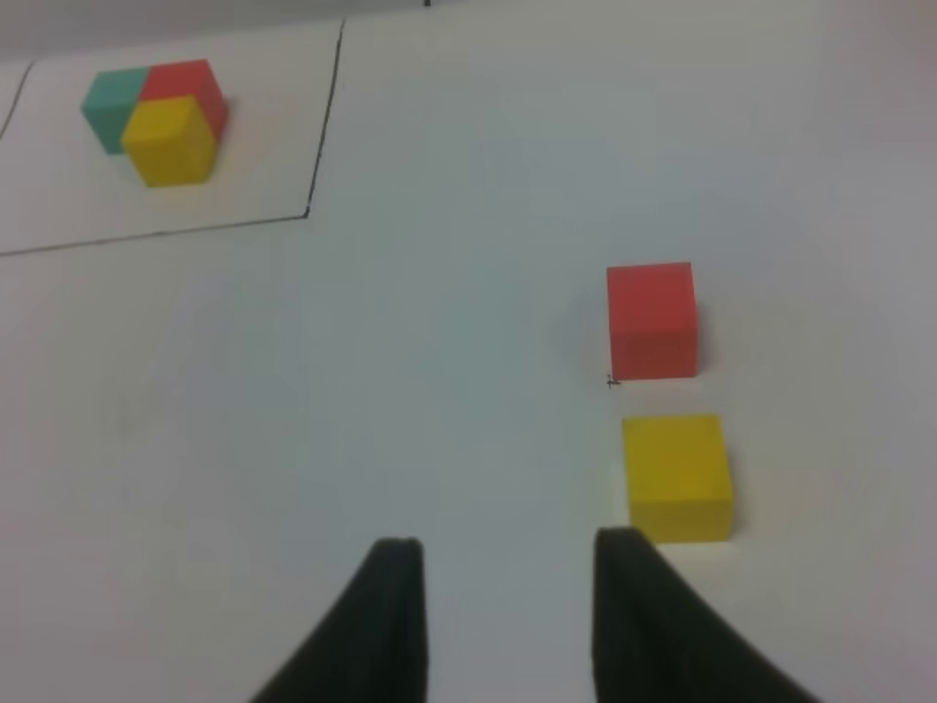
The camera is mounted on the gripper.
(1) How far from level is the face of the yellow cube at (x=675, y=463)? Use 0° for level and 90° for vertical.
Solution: 1°.
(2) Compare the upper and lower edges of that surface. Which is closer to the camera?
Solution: Lower.
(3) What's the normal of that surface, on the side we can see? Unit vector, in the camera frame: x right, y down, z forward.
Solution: (-0.15, -0.62, -0.77)
